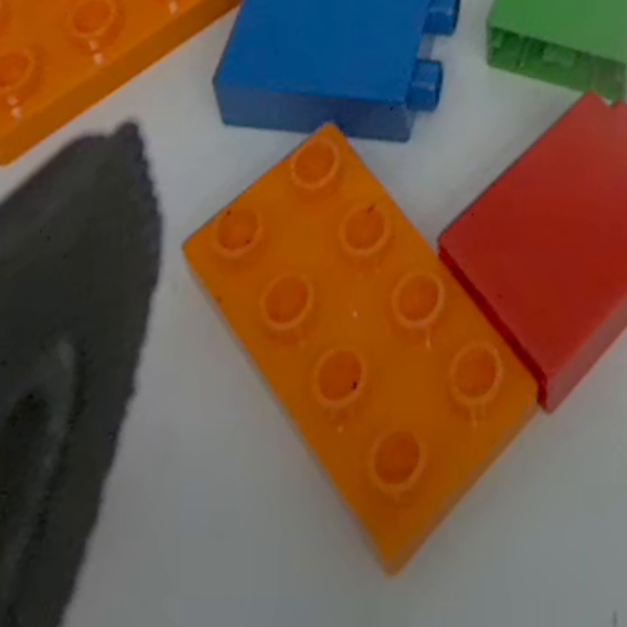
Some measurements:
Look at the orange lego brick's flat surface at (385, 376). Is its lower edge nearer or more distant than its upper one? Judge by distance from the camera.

Nearer.

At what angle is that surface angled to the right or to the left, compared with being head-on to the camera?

8 degrees to the left.

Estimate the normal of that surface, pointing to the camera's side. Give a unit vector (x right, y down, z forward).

x=-0.17, y=-0.34, z=-0.92

